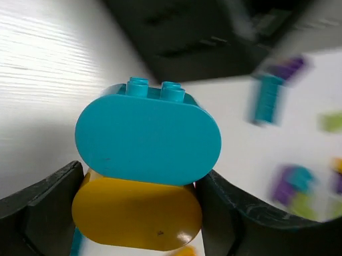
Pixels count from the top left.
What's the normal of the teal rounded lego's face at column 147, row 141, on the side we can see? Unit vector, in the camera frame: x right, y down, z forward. (0.08, 0.27, -0.96)
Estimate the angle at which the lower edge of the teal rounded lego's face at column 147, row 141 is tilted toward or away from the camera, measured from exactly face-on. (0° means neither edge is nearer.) 19° away from the camera
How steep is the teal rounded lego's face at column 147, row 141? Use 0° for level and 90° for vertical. 32°
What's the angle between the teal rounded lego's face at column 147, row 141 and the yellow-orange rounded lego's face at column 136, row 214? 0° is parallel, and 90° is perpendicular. 1°
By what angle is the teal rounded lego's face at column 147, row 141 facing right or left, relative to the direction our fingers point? 1° right
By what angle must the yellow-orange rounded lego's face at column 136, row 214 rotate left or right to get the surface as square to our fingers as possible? 0°
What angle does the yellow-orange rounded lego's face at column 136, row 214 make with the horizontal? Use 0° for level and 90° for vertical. 32°
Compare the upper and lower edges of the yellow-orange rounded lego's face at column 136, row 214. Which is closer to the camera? The upper edge
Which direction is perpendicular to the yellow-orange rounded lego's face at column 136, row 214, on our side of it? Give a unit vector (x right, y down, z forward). (0.07, 0.26, -0.96)
